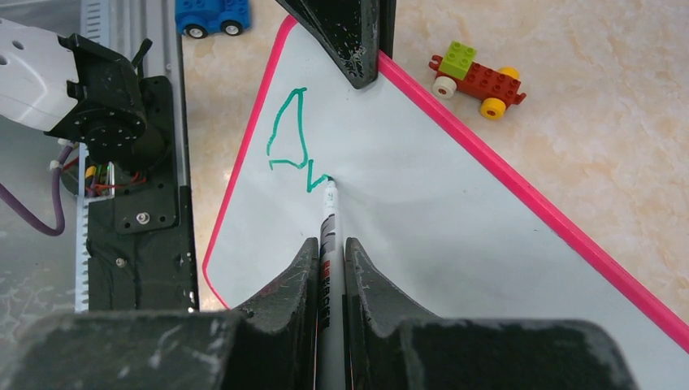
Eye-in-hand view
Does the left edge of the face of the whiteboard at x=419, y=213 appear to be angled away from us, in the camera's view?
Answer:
yep
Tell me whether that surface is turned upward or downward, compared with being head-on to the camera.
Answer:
downward
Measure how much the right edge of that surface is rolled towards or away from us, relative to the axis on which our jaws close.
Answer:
39 deg towards us
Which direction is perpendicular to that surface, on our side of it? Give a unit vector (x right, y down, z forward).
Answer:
[-0.63, 0.34, -0.70]
